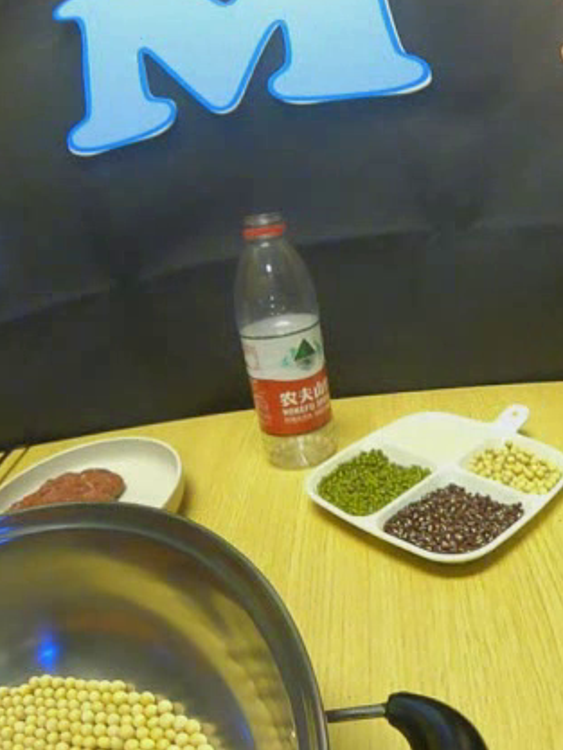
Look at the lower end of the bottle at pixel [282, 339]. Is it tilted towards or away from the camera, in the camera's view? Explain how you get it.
Ends: lower [304, 467]; upper [263, 213]
Axis, upper to lower (right, down, forward): (0.15, 0.97, 0.20)
Result: Away
